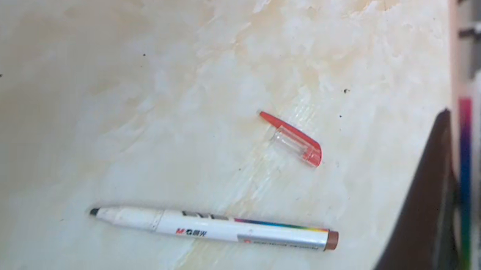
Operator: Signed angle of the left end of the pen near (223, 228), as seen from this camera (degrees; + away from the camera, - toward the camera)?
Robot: -3
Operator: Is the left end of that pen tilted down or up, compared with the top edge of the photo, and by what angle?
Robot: up by 7°
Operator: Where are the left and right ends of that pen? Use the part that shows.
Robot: (89, 212) and (338, 241)
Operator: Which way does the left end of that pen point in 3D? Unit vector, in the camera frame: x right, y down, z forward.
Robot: [-0.96, -0.28, -0.02]
